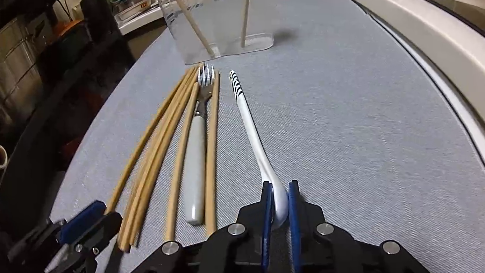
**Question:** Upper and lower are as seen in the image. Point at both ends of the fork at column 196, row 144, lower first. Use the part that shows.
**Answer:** column 192, row 224 and column 209, row 64

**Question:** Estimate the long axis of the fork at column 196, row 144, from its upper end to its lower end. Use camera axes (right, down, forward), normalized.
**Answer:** [0.06, 0.70, -0.71]

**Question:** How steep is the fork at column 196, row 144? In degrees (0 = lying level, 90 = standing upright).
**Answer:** 2 deg

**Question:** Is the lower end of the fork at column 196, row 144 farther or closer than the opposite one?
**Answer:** Closer

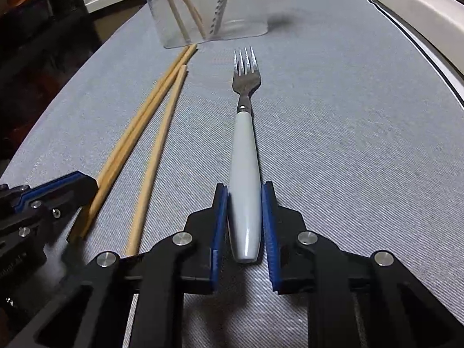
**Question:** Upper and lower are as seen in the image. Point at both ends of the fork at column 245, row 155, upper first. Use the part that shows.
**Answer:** column 245, row 47 and column 244, row 262

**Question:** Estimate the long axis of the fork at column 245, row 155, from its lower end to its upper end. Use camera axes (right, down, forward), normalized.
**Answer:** [0.04, -0.76, 0.65]

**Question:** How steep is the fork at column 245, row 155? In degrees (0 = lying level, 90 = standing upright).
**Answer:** 5 deg

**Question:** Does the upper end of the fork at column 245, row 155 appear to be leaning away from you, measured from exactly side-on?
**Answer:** Yep

